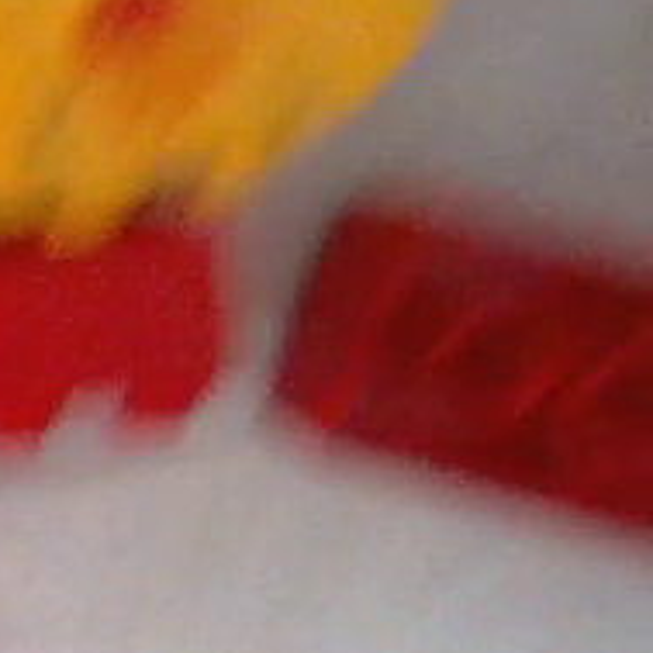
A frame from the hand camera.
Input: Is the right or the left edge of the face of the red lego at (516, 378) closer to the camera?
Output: the left edge
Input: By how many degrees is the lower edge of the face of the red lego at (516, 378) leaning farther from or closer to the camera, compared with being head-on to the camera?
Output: 12° farther from the camera
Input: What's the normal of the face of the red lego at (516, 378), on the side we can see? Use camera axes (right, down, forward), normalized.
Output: [0.39, 0.15, -0.91]
